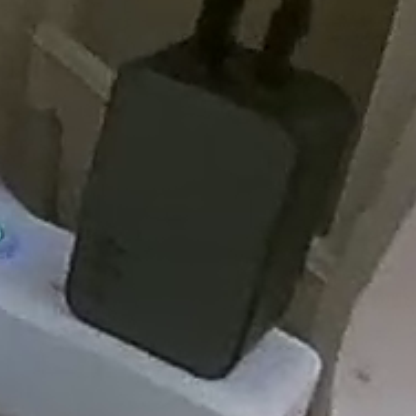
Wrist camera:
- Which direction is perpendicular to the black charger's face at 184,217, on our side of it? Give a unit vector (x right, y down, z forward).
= [-0.35, 0.34, -0.87]
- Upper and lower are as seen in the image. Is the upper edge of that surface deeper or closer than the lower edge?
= closer
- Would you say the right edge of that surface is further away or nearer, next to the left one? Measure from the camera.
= nearer
